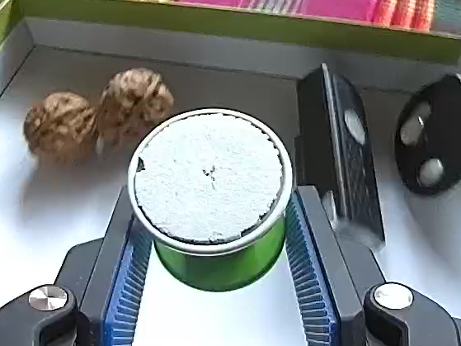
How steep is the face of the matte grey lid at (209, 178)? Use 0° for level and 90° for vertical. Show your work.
Normal (right, down, forward): [-0.05, -0.48, -0.88]
Up: [-0.05, -0.54, -0.84]
Result: 4 degrees.
